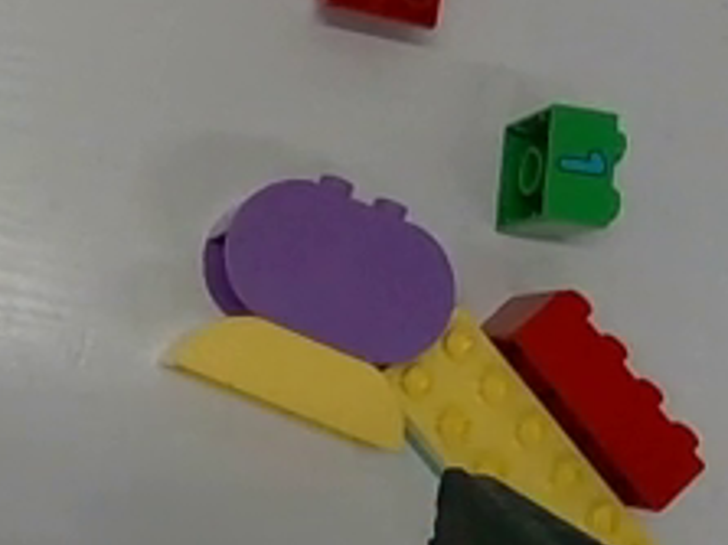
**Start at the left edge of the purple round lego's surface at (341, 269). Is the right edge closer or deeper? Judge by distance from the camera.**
Deeper

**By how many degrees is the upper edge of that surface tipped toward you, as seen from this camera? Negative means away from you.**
-5

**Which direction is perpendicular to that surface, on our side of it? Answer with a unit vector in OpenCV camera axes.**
[0.31, -0.08, -0.95]

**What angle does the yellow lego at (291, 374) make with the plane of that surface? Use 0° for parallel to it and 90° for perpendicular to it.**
0 degrees

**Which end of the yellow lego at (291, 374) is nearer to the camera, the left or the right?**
The left end

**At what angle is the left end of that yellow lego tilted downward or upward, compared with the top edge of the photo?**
22 degrees upward

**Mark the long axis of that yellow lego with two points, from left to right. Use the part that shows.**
(176, 327) and (408, 422)

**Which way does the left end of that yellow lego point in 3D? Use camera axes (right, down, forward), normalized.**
[-0.89, -0.39, -0.26]

